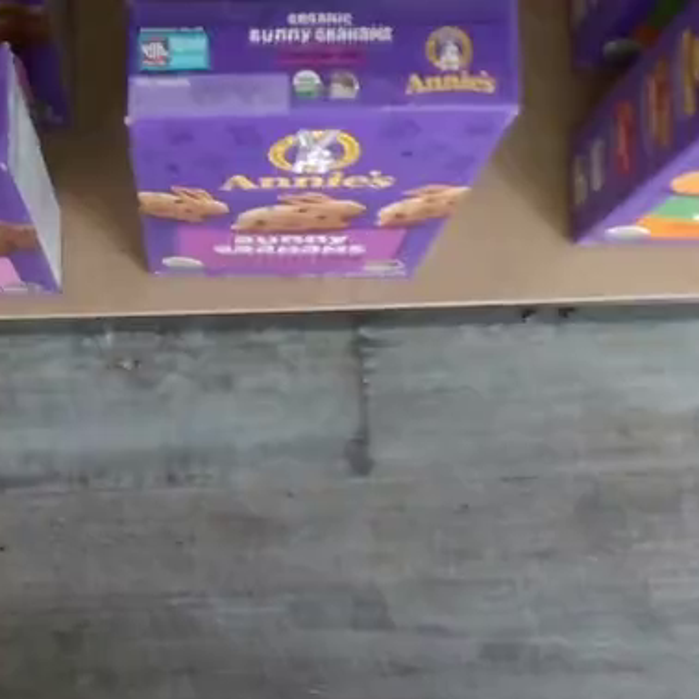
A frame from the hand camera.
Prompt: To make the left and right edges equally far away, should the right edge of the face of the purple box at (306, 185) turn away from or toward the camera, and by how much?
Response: turn it toward the camera by 6°

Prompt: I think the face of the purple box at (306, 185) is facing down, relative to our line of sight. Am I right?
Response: yes

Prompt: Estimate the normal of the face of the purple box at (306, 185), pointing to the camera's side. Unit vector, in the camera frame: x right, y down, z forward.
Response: x=0.04, y=0.97, z=-0.24

